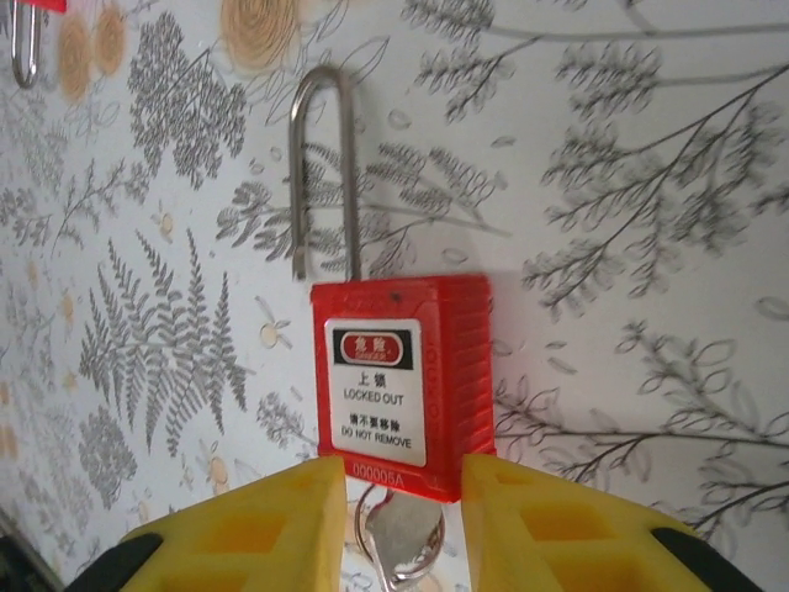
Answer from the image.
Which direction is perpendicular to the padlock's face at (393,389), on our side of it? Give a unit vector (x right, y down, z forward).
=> (-0.61, 0.06, -0.79)
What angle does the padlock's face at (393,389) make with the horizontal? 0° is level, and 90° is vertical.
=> 2 deg
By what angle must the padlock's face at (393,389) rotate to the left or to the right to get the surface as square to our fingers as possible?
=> turn it right by 39 deg
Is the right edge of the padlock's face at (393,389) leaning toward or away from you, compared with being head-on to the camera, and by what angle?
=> toward by 38 deg
